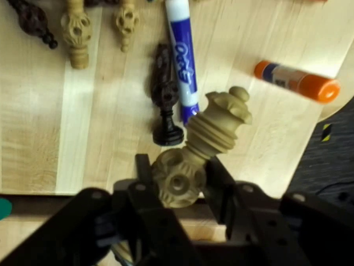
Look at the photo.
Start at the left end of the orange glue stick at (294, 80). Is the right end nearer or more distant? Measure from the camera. Nearer.
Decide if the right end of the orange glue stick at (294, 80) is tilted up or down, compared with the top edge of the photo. Down.
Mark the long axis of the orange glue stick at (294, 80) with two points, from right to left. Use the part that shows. (337, 95) and (255, 66)
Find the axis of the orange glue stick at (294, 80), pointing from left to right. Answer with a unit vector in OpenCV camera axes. (0.34, 0.41, -0.85)
